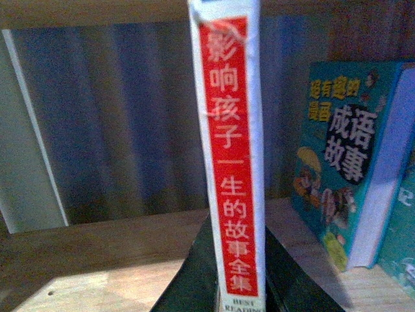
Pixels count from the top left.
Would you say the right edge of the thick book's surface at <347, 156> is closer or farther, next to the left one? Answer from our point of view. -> closer
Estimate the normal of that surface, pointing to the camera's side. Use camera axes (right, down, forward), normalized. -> [-0.99, 0.02, -0.11]
